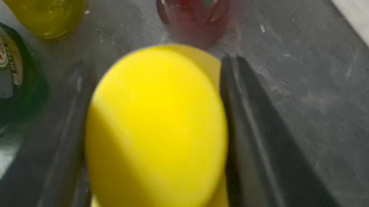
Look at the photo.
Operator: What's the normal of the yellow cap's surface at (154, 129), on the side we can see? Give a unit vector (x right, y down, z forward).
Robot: x=-0.05, y=-0.12, z=-0.99
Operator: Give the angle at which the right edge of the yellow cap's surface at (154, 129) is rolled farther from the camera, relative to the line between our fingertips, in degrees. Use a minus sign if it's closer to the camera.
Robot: -6
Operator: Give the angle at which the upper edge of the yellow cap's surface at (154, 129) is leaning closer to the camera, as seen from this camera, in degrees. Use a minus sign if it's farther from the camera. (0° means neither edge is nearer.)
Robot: -5
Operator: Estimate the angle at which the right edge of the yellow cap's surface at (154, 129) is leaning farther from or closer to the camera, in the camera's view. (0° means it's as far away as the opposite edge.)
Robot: 6° closer
